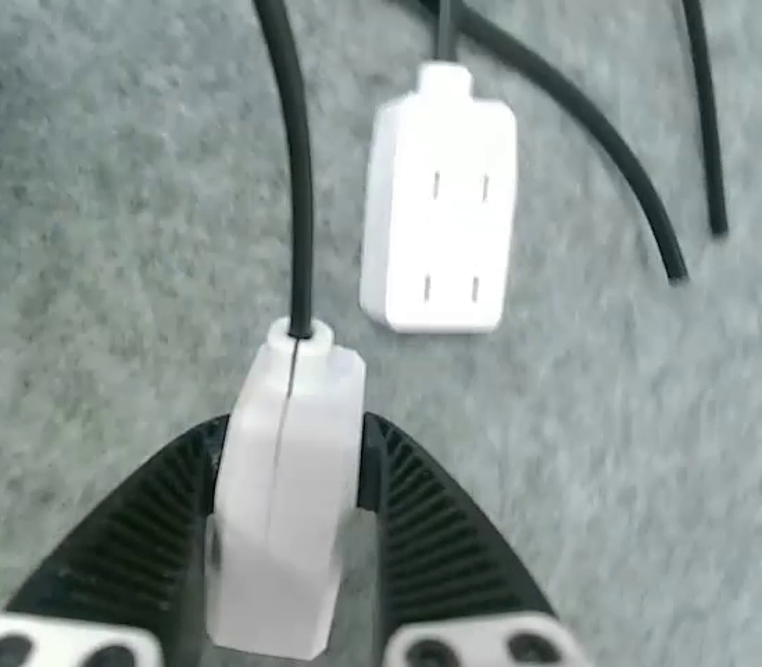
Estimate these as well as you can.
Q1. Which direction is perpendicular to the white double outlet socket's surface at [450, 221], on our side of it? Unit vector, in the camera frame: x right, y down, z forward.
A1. [0.28, 0.17, -0.95]

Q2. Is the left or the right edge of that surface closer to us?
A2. left

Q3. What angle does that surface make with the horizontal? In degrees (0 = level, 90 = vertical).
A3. 8 degrees

